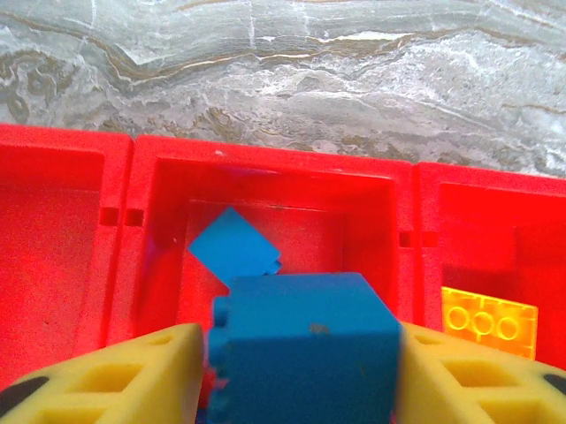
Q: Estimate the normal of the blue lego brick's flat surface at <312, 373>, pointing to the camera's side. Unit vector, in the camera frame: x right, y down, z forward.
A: (0.09, 0.18, -0.98)
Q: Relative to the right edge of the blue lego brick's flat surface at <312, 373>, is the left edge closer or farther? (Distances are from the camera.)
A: closer
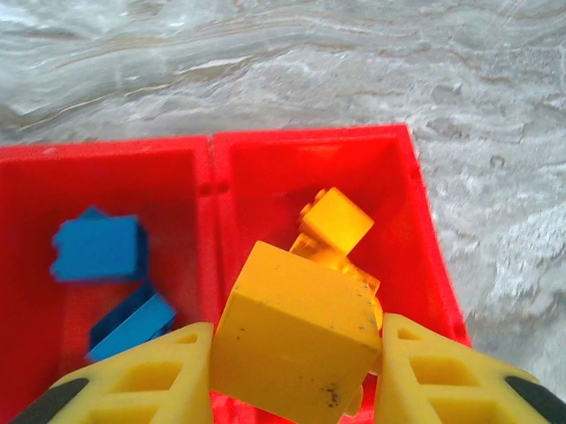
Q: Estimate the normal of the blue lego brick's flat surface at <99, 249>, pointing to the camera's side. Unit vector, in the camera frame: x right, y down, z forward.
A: (0.11, -0.30, -0.95)
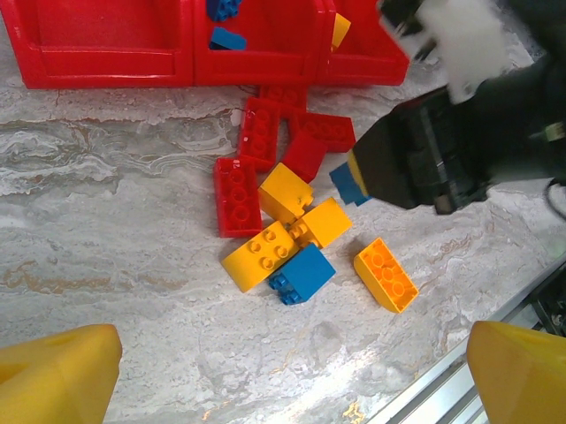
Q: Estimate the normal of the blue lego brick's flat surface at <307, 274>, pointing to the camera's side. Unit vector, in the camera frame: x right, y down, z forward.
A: (0.35, -0.32, -0.88)
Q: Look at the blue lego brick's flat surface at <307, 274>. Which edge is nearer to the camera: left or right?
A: left
